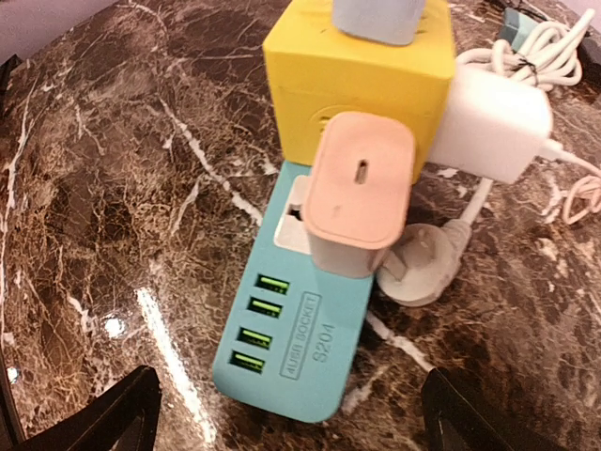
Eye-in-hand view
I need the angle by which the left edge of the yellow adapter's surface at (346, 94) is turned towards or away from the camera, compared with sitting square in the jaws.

away from the camera by 19°

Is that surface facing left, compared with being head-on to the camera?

yes

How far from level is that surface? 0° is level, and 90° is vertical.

87°

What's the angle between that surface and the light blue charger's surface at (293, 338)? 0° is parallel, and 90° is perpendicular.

87°

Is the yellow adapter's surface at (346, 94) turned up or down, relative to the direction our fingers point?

down

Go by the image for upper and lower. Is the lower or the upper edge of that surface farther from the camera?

the lower edge

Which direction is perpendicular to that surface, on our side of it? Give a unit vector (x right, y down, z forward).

[-0.30, 0.86, -0.41]

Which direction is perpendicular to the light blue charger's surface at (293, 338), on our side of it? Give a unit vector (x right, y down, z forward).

[-0.07, -0.40, -0.91]

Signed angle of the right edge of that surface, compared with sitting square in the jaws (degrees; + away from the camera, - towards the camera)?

-5

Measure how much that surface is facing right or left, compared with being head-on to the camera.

left by 5°

